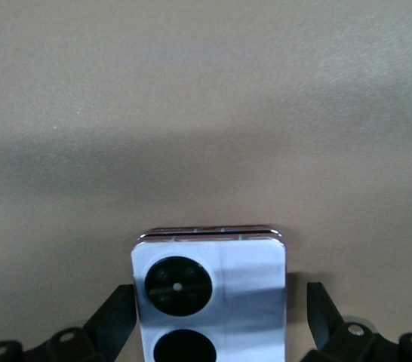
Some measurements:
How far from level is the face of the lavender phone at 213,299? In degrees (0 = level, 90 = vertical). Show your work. Normal (right, down, forward): x=-0.11, y=0.19, z=-0.98
Up: x=-0.12, y=0.21, z=-0.97
Result: 2 deg
